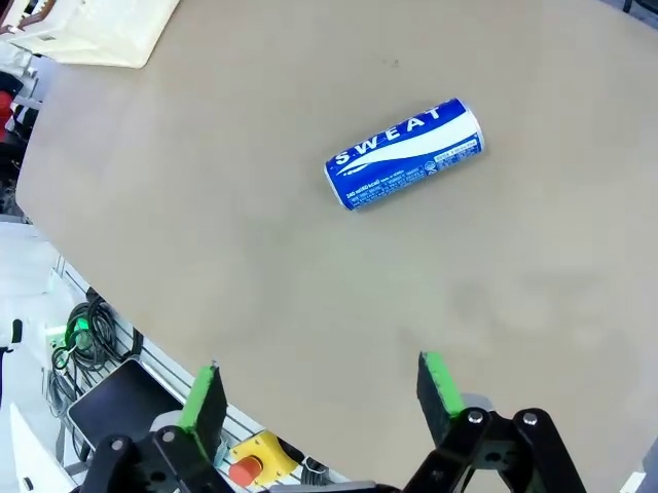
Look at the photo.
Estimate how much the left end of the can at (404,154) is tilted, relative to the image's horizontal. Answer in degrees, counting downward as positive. 27
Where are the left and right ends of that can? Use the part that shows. (333,191) and (476,119)
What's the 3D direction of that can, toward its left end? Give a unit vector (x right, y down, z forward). x=-0.86, y=0.42, z=0.30
